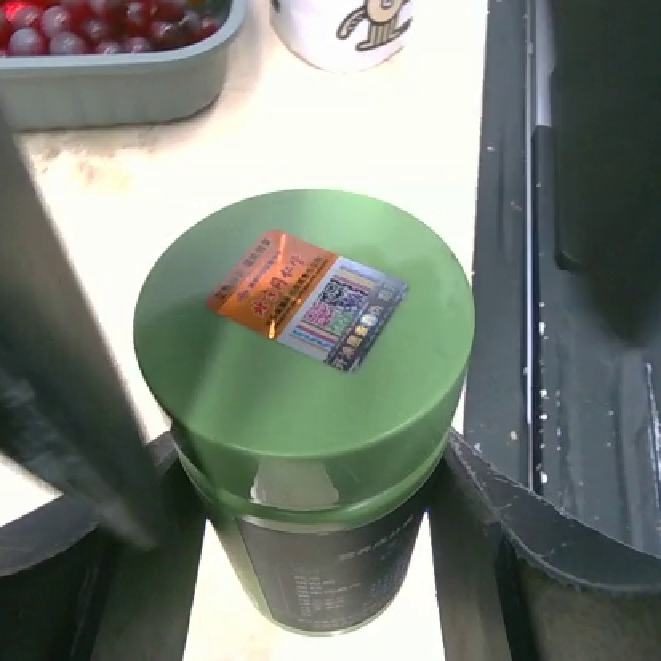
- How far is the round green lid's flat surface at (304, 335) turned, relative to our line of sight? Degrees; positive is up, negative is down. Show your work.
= Normal (right, down, forward): (-0.03, -0.59, -0.81)
Result: 36
